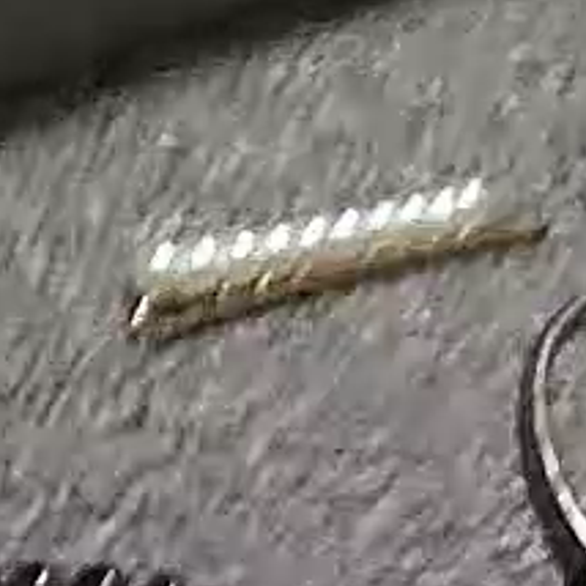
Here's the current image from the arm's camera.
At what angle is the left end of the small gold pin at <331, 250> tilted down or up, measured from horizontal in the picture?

14 degrees down

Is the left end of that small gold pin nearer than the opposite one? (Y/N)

Y

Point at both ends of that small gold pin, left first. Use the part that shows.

<121, 300> and <540, 199>

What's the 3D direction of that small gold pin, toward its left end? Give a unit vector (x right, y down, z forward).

[-0.74, 0.18, -0.65]

